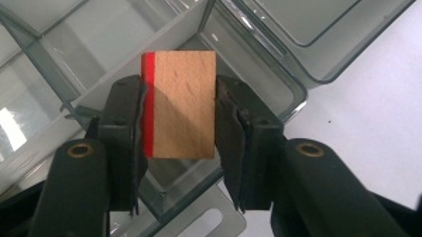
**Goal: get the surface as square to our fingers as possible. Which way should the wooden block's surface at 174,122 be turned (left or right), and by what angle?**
turn it left by 6°

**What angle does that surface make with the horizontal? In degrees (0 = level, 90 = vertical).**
24°

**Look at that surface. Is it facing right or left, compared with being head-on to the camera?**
right

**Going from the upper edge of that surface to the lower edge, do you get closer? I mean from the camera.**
no

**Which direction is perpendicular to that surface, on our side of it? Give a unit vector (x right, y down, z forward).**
(0.28, 0.38, -0.88)

